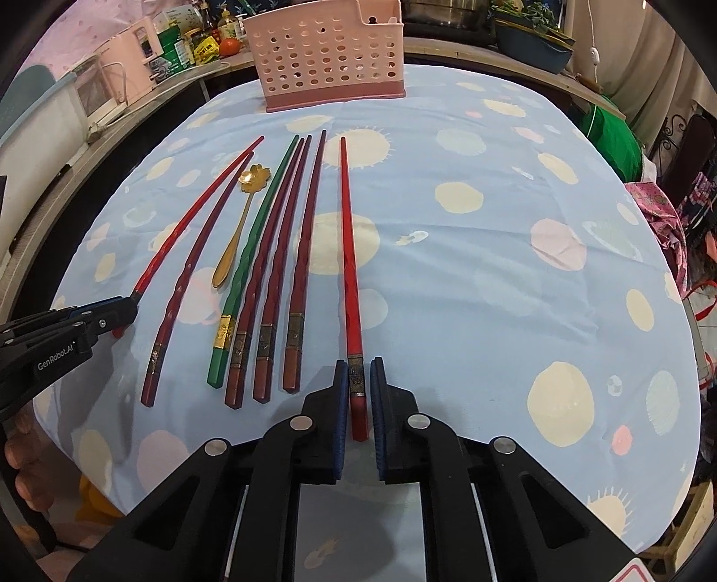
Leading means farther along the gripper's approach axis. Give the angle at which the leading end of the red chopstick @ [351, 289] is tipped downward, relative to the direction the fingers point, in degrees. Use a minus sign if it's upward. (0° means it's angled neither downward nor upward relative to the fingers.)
-46
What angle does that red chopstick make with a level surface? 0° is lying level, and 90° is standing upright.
0 degrees
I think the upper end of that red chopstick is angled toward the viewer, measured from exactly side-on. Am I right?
nope
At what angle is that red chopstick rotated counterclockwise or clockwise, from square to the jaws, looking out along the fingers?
CCW by 6 degrees
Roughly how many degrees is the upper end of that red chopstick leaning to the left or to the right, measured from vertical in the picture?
left by 4 degrees
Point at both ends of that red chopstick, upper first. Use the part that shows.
[342, 137] and [361, 441]
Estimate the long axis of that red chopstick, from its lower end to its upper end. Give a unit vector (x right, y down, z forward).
(-0.07, -0.86, 0.51)
